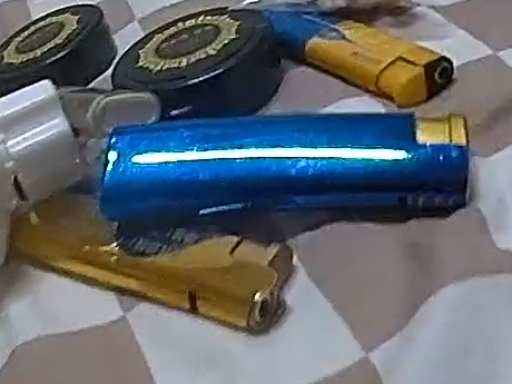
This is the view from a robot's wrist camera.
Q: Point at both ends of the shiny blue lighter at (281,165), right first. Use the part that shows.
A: (468,165) and (96,176)
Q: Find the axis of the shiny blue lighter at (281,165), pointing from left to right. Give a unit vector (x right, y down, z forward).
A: x=0.99, y=-0.02, z=-0.15
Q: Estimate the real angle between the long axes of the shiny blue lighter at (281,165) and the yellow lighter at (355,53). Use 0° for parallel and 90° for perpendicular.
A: 46 degrees
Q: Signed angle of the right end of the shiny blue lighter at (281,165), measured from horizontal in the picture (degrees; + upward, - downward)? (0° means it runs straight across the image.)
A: 2
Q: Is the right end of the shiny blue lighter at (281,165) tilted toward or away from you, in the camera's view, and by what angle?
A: 7 degrees toward me
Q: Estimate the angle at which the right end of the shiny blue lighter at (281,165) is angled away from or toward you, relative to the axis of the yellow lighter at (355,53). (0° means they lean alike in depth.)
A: 36 degrees away from me
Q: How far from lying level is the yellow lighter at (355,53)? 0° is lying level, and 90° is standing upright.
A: 1 degree
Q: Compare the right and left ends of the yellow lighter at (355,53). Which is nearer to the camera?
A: the right end
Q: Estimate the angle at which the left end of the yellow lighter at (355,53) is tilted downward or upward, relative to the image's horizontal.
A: 22 degrees upward
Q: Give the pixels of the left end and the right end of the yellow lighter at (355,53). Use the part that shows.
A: (262,18) and (446,91)
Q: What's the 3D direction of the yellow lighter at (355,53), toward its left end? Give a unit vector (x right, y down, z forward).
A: x=-0.61, y=-0.40, z=0.69
